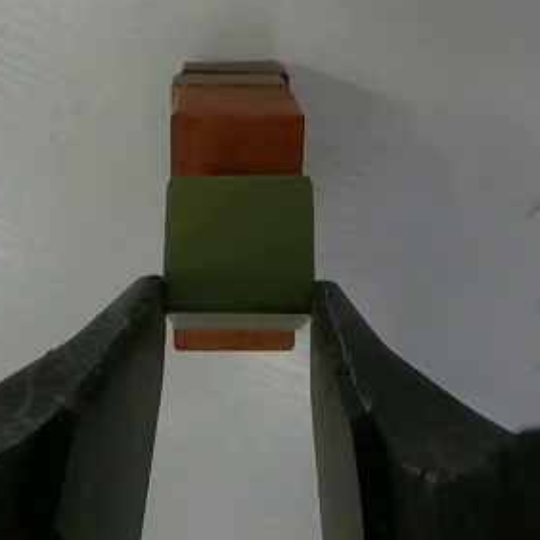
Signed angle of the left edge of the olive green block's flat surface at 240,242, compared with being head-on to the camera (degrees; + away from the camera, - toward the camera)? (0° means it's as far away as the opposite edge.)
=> -1
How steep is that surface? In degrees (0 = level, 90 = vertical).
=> 35 degrees
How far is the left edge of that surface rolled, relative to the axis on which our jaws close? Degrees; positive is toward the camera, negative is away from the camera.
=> 3
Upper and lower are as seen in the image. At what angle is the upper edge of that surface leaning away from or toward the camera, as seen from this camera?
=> away by 12 degrees
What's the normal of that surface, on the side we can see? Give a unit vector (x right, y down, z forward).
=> [0.05, -0.17, -0.98]
